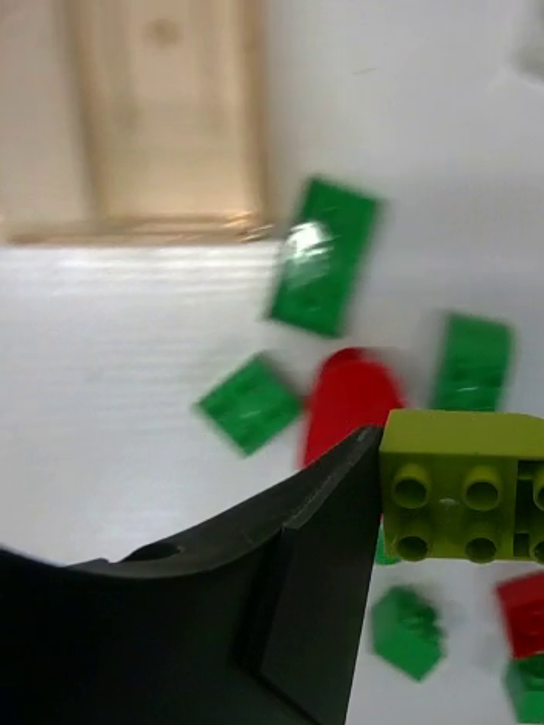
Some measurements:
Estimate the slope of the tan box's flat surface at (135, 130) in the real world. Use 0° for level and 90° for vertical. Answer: 0 degrees
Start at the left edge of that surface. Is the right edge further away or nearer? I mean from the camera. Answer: nearer
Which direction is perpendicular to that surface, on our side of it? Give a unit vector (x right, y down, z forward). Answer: (-0.11, 0.19, -0.97)
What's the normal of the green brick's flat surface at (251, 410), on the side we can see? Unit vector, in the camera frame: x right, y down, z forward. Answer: (-0.10, 0.14, -0.99)
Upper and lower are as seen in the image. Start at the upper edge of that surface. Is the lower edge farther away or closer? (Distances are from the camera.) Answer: farther away
